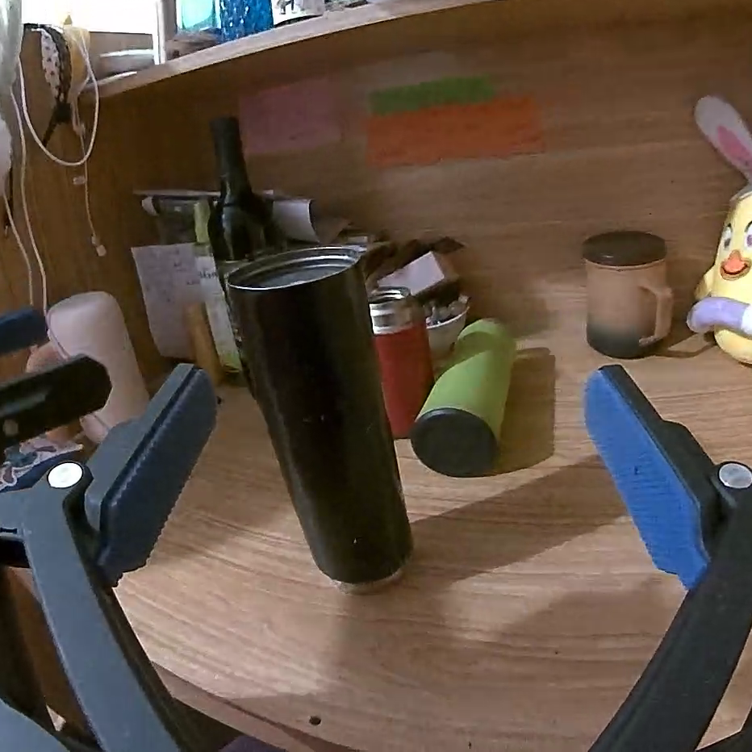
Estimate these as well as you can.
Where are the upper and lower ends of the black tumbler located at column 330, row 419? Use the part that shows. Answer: column 289, row 251 and column 380, row 582
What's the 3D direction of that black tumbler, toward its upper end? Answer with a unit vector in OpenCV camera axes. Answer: [-0.18, -0.86, -0.47]
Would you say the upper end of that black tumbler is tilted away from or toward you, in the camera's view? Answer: toward
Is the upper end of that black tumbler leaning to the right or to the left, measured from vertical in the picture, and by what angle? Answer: 15° left
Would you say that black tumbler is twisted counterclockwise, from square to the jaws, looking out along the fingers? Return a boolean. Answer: true
